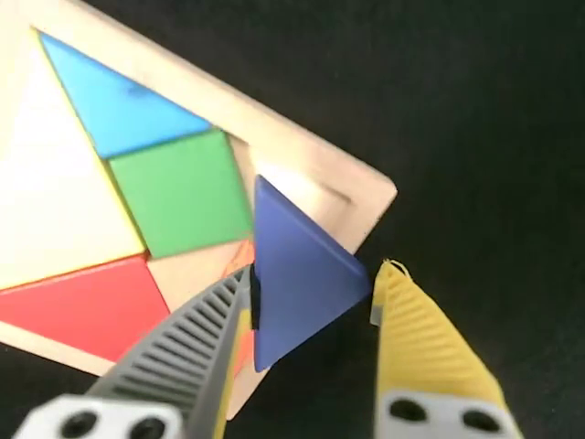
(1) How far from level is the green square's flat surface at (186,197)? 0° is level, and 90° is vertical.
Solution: 1 deg
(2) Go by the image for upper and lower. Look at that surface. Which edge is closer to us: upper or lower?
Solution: The upper edge
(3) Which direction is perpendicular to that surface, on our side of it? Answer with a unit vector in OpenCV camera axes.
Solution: x=0.06, y=0.43, z=-0.90
